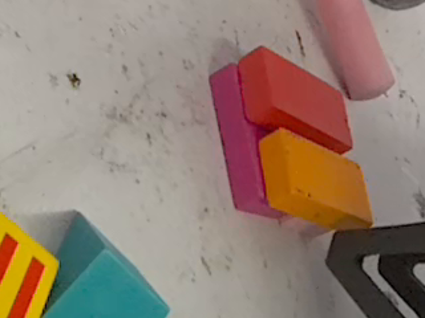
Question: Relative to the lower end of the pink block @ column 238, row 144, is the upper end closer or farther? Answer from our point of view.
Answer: farther

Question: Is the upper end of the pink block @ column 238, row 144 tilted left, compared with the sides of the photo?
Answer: yes

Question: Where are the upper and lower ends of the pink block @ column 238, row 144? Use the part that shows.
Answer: column 220, row 67 and column 256, row 221

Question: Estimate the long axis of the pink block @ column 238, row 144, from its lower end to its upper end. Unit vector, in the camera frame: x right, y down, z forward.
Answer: x=-0.21, y=-0.88, z=0.42

